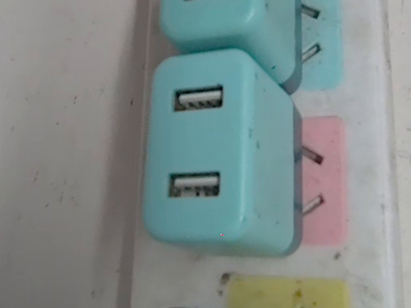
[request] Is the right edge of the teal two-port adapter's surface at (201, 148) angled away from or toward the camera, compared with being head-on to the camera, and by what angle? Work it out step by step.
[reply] Normal (right, down, forward): x=-0.38, y=-0.20, z=-0.90
Result: 23° toward the camera
